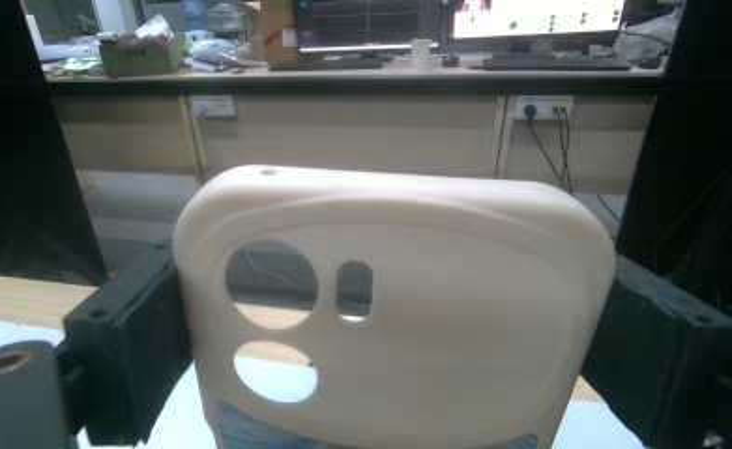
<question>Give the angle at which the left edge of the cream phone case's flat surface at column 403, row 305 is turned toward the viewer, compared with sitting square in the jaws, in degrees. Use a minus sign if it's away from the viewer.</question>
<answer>-7</answer>
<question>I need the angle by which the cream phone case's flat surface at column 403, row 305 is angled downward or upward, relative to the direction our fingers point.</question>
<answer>down by 1°</answer>
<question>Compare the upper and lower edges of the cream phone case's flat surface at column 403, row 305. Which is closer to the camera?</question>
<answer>upper</answer>
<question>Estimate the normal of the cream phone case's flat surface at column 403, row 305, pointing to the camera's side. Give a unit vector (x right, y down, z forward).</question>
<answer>(-0.05, 0.31, -0.95)</answer>
